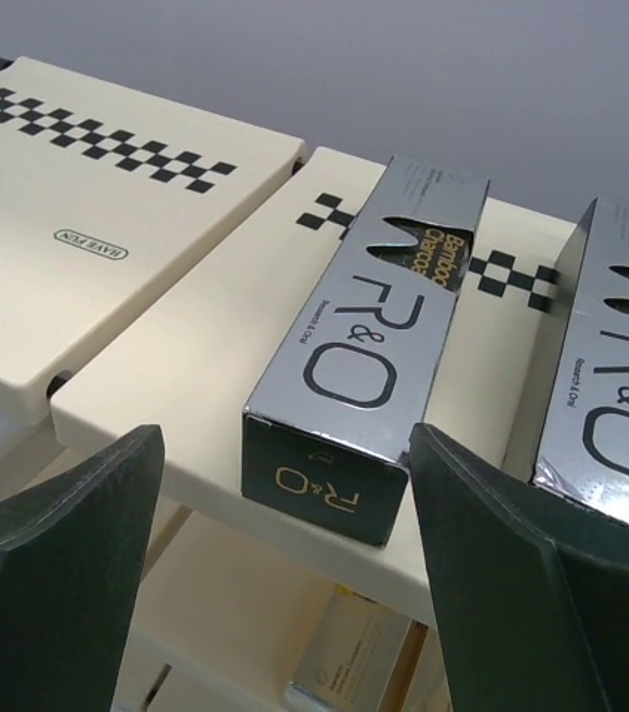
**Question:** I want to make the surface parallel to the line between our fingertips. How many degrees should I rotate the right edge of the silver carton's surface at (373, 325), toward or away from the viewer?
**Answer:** turn it toward the viewer by 6°

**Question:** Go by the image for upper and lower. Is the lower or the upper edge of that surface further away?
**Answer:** upper

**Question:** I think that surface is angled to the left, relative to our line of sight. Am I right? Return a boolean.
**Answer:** false

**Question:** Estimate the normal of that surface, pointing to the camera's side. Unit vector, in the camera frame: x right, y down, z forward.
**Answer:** [0.14, -0.73, -0.68]

